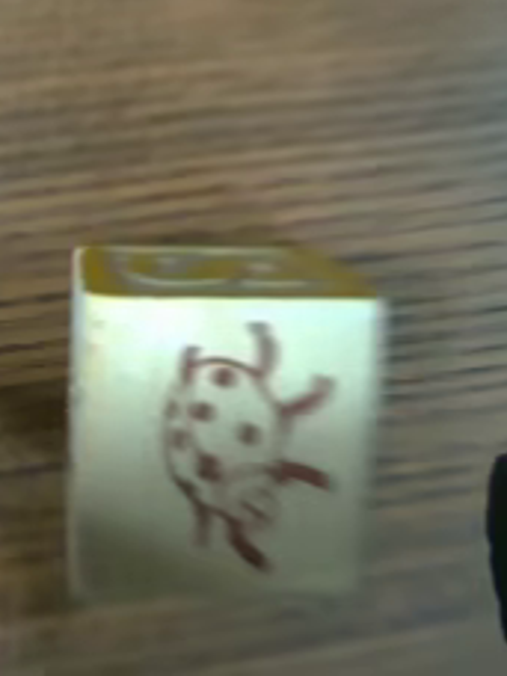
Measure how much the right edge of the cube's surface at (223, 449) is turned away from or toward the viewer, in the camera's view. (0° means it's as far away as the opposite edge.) 7 deg away
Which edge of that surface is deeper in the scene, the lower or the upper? lower
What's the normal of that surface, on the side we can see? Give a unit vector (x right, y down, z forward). [0.15, 0.15, -0.98]
